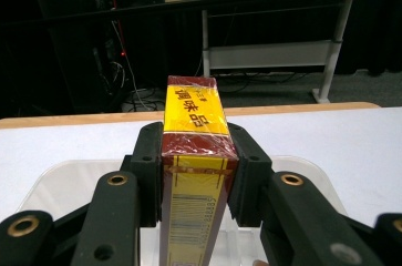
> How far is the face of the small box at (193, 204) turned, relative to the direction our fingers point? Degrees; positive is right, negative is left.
-2
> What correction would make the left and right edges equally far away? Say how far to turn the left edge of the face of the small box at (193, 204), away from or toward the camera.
Turn it away from the camera by 4°.
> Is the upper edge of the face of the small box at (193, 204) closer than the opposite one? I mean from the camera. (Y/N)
Y
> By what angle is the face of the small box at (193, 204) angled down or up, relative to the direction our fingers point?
Down by 16°.
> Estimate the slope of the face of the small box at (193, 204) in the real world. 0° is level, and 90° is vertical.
88°.
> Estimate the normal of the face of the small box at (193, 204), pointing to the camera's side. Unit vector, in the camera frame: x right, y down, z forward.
(0.08, 0.56, -0.83)
